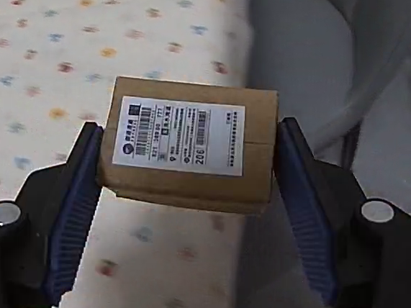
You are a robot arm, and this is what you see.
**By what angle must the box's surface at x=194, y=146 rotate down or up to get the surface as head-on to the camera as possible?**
turn it down by 15 degrees

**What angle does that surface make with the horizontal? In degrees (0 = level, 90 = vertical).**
14 degrees

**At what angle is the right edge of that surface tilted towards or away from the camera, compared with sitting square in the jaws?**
towards by 5 degrees

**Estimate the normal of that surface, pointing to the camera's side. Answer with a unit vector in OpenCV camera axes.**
(-0.04, -0.24, -0.97)

